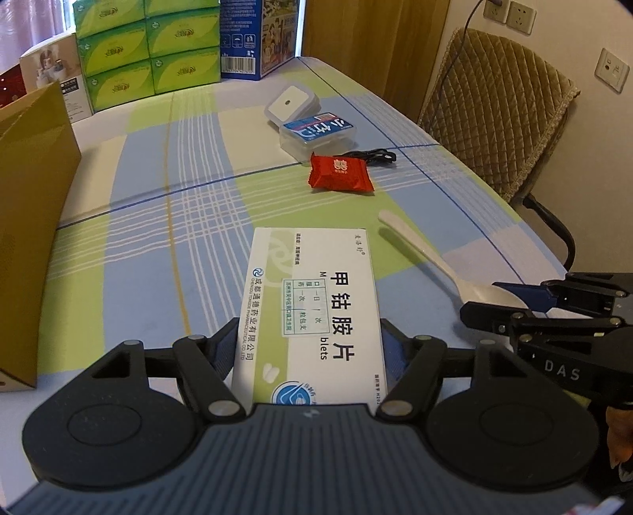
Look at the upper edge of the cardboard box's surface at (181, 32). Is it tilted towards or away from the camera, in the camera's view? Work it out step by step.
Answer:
Normal (right, down, forward): (0.39, 0.78, -0.49)
Result: Towards
